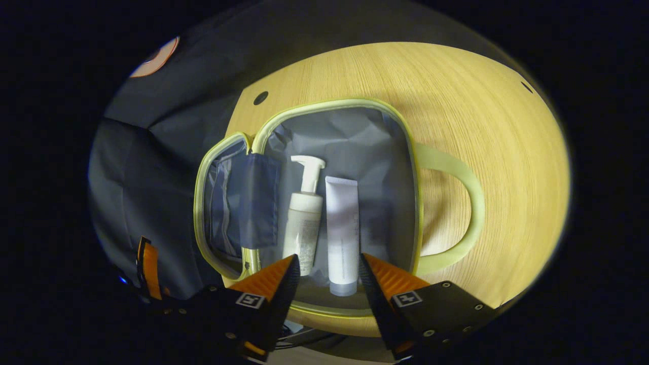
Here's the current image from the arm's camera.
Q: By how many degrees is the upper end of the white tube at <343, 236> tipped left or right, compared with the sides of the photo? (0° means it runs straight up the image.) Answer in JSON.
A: {"direction": "none", "degrees": 0}
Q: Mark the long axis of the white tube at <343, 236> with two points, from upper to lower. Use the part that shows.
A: <342, 176> and <342, 295>
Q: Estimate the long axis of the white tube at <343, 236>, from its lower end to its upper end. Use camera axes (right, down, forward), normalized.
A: x=-0.01, y=-0.99, z=0.17
